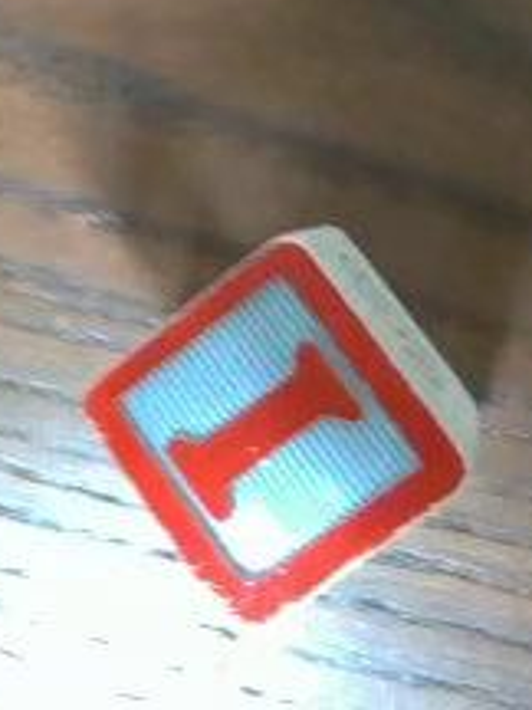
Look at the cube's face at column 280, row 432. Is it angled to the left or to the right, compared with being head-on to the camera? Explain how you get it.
Normal (right, down, forward): [-0.20, 0.15, -0.97]
Result: Left.
